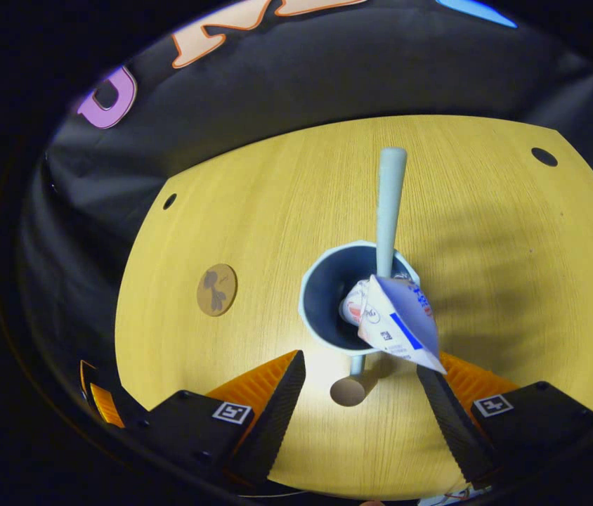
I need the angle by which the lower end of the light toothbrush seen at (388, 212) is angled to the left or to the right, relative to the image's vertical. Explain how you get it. Ends: lower (382, 276); upper (393, 147)
Result: to the left by 5 deg
